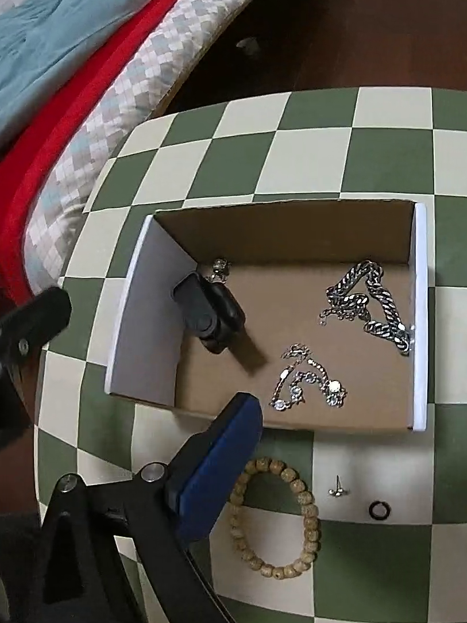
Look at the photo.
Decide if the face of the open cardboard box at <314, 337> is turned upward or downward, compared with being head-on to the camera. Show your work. Normal (right, down, forward): [-0.43, -0.30, -0.85]
Result: Upward
